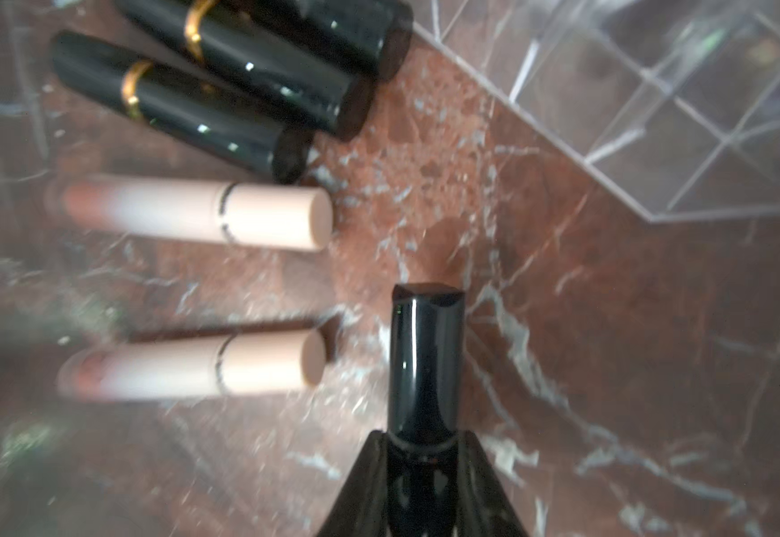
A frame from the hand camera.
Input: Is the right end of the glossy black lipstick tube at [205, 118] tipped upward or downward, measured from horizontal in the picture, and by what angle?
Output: Down by 24°.
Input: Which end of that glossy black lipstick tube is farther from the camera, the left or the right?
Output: Left.
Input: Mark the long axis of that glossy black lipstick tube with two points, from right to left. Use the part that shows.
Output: [305, 163] and [50, 48]
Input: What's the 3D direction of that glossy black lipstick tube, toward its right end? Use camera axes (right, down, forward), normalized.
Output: x=0.91, y=0.39, z=-0.12
